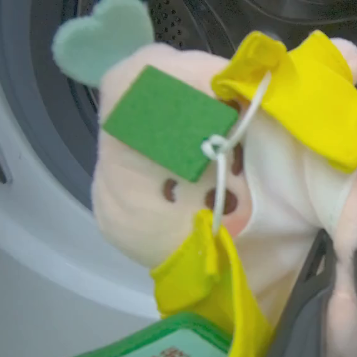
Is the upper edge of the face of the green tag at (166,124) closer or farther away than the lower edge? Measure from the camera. farther away
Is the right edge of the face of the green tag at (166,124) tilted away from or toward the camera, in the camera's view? toward
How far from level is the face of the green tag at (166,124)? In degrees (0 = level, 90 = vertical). 51°
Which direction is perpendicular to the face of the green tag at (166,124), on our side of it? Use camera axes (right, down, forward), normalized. [-0.40, -0.18, -0.90]
